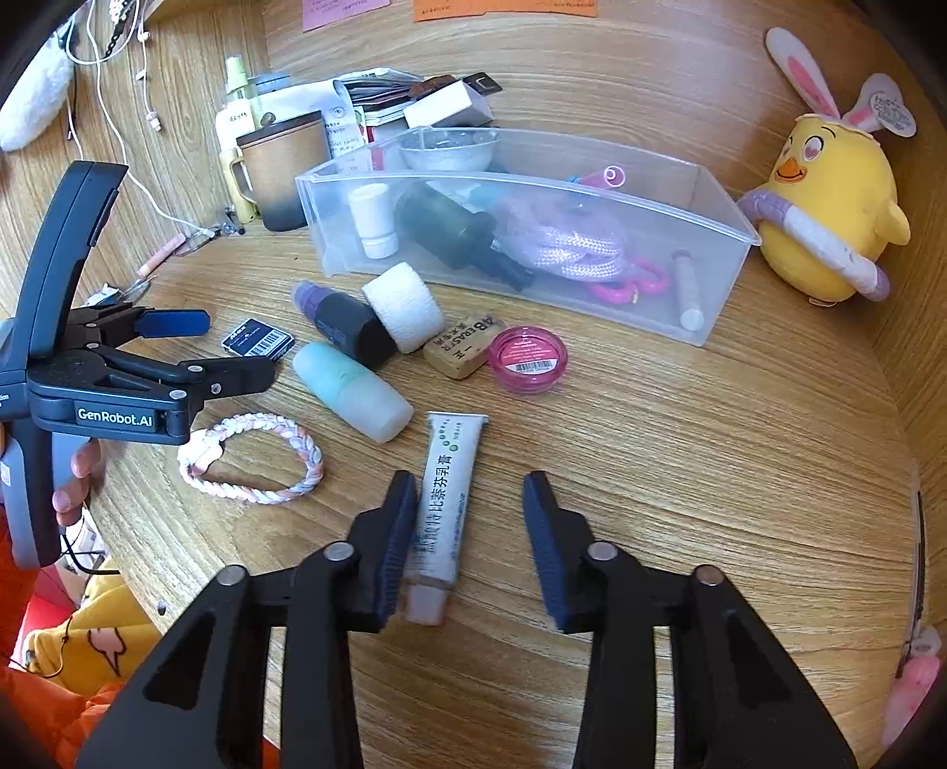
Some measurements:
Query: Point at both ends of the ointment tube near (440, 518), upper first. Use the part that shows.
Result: (461, 410) and (420, 624)
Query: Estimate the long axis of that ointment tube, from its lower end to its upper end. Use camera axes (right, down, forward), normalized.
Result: x=0.14, y=-0.79, z=0.60
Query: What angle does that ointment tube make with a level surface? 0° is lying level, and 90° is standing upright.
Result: 4 degrees
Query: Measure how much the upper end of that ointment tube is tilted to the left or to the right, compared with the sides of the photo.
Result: 11 degrees right
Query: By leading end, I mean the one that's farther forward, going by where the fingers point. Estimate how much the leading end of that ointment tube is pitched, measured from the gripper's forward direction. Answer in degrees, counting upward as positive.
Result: 39
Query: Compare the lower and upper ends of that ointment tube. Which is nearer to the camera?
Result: lower
